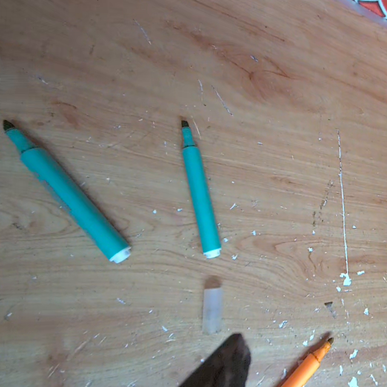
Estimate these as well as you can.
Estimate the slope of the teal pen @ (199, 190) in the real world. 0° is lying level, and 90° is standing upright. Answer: 1°
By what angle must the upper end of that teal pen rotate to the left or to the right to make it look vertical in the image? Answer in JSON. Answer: {"turn": "right", "degrees": 12}
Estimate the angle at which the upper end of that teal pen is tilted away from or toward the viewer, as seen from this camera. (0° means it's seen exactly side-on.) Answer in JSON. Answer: {"direction": "away", "degrees": 11}
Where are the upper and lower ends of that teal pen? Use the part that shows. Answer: (183, 120) and (214, 257)
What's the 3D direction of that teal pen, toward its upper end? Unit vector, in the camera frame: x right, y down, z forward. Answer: (-0.20, -0.96, 0.17)
